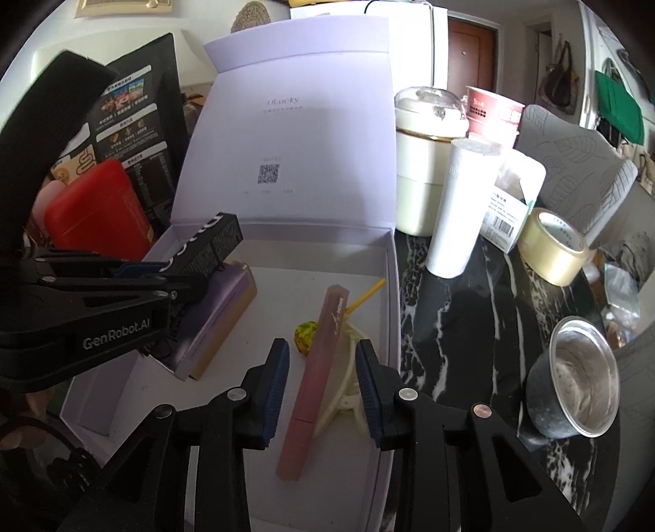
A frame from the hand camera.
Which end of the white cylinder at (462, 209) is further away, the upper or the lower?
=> The lower end
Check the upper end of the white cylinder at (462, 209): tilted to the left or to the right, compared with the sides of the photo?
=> To the right
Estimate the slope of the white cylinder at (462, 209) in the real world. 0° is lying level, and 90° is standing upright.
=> 90°
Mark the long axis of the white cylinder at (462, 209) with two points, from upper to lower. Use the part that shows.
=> (479, 140) and (439, 276)
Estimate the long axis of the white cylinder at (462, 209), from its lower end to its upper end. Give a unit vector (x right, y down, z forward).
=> x=-0.04, y=-0.71, z=-0.70
